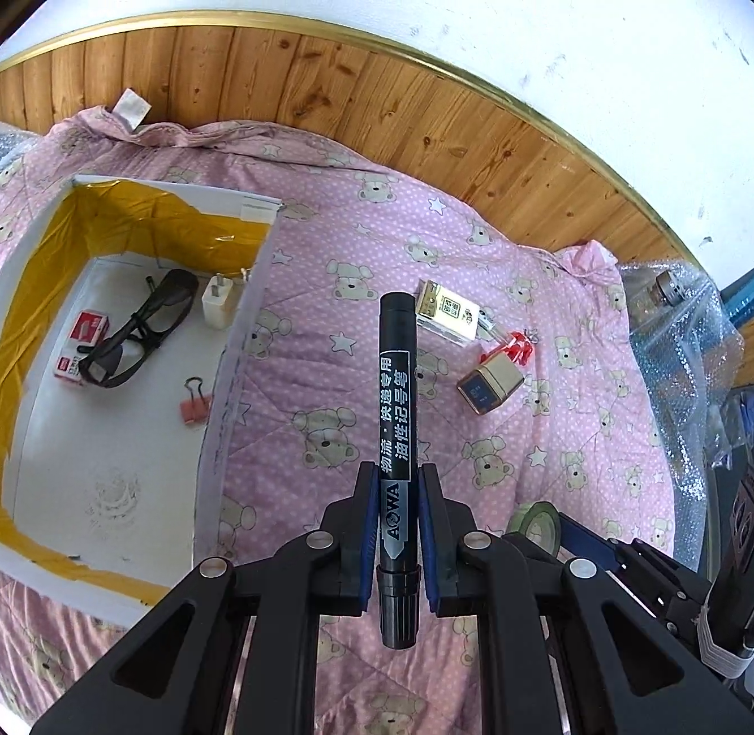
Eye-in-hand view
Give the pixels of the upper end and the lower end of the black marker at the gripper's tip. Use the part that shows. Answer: 394,292 and 398,649
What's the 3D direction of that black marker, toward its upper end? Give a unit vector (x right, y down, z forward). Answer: (0.00, -0.97, 0.26)
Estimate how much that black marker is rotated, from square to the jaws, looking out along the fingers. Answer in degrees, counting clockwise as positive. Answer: -1
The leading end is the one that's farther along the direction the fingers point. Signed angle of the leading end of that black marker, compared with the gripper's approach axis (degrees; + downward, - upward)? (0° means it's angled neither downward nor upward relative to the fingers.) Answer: -62
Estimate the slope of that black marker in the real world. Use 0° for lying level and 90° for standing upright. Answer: 10 degrees.
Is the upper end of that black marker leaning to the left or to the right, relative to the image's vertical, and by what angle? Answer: 1 degree to the left.
